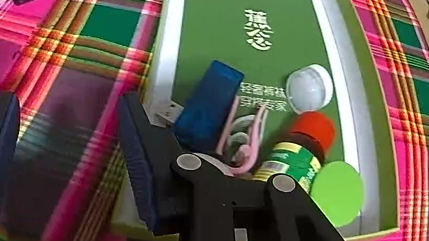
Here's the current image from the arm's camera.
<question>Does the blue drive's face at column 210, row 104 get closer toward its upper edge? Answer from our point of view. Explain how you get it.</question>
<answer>Normal (right, down, forward): (0.20, -0.47, -0.86)
Result: No</answer>
